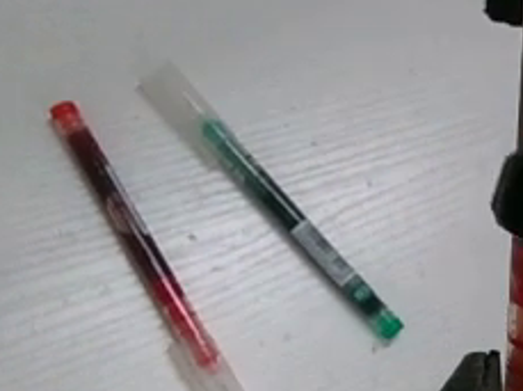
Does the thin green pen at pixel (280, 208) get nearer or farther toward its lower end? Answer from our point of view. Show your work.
Ends: lower (398, 332); upper (151, 72)
Axis, upper to lower (right, down, forward): x=0.65, y=0.72, z=-0.23
Result: Nearer
